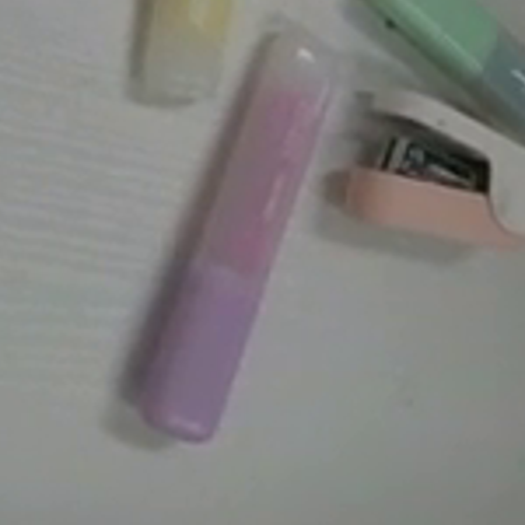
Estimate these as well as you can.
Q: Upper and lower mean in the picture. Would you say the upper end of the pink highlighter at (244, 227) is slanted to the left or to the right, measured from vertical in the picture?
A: to the right
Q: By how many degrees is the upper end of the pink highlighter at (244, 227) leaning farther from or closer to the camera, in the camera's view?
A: farther from the camera by 8 degrees
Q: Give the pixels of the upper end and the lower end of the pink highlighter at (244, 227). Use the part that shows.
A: (312, 36) and (170, 435)
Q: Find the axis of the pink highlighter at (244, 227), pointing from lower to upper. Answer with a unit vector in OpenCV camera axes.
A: [0.34, -0.93, 0.11]
